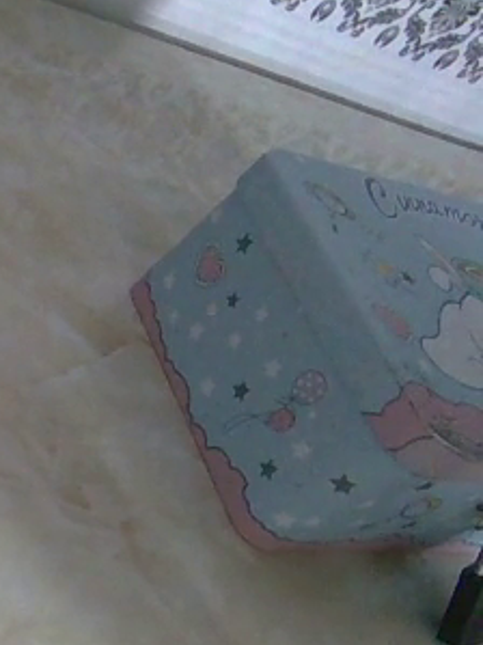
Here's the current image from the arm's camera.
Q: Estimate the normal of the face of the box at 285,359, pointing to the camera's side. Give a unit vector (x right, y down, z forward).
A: (-0.64, -0.13, -0.75)
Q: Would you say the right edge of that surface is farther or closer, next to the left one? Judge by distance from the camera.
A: closer
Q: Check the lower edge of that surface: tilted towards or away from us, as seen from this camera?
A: towards us
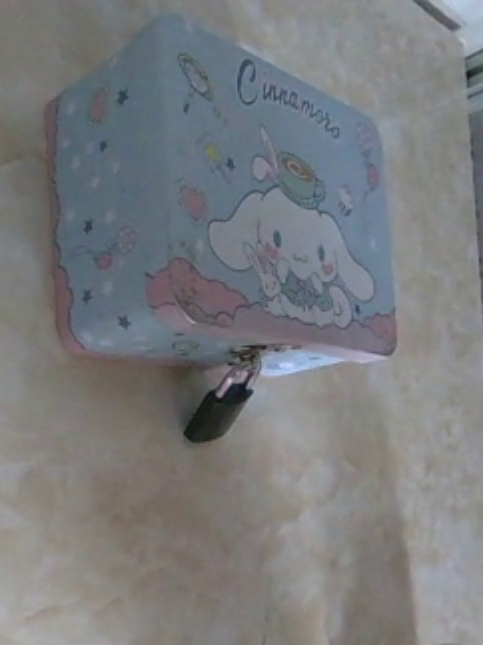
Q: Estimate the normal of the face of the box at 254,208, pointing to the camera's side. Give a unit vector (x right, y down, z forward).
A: (0.78, -0.20, -0.60)
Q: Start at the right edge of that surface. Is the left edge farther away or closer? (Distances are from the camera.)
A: closer
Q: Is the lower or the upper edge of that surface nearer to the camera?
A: the lower edge
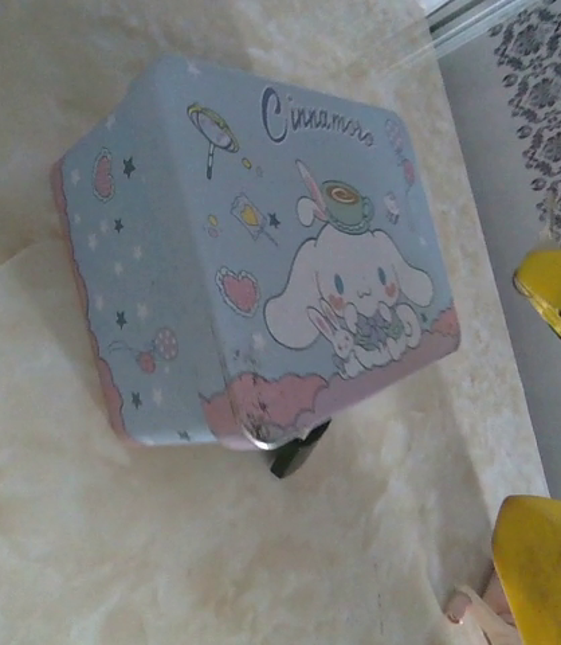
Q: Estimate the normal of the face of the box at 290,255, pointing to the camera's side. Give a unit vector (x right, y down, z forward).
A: (0.74, -0.19, -0.64)
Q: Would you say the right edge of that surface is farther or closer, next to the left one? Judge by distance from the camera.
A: farther
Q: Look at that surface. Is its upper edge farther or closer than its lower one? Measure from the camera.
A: farther
